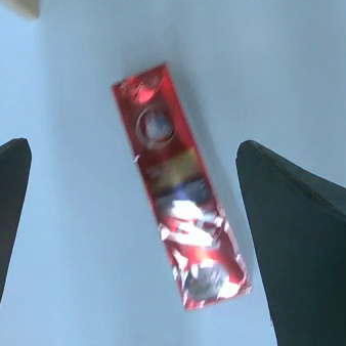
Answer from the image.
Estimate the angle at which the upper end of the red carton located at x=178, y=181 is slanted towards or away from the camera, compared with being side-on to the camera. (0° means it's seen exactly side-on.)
away by 1°
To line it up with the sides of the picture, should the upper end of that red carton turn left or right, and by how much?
turn it right by 21°
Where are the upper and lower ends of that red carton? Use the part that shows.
x=137, y=74 and x=224, y=301
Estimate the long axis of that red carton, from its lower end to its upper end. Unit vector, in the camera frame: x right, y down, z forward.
x=-0.35, y=-0.93, z=0.04
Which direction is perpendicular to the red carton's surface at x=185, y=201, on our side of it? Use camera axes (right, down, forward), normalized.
x=-0.17, y=0.02, z=-0.99
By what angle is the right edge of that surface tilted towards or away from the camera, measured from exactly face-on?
towards by 8°
